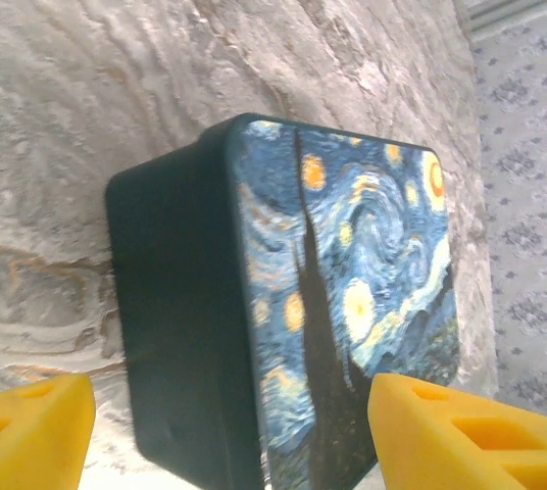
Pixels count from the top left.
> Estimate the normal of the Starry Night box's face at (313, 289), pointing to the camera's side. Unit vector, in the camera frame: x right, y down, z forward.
x=0.78, y=-0.05, z=-0.62
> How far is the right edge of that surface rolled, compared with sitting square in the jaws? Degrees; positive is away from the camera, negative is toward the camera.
45
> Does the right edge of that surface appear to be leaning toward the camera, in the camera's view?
Nope
